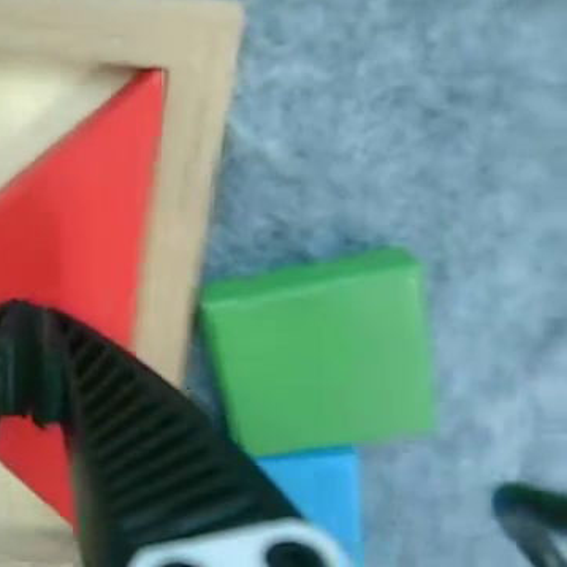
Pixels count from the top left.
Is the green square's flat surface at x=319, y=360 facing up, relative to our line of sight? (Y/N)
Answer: N
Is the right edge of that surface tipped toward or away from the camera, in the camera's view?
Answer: away
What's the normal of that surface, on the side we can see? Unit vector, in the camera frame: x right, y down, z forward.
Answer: [0.18, 0.51, -0.84]
